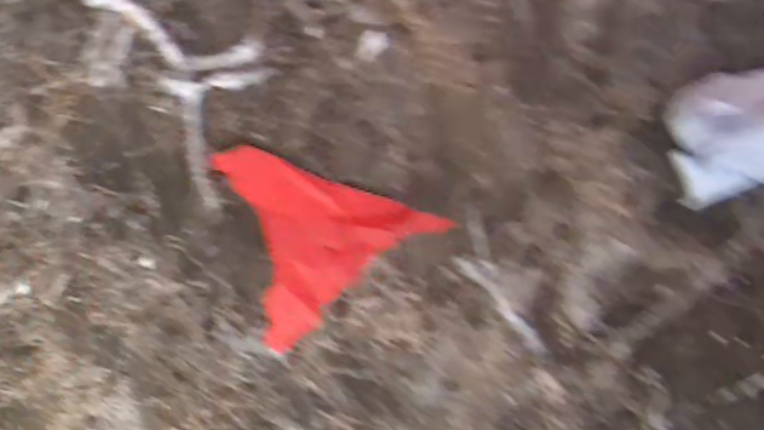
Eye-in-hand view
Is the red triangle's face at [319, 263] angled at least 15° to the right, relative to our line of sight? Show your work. Normal (right, down, forward): [0.59, 0.17, -0.79]
Result: yes
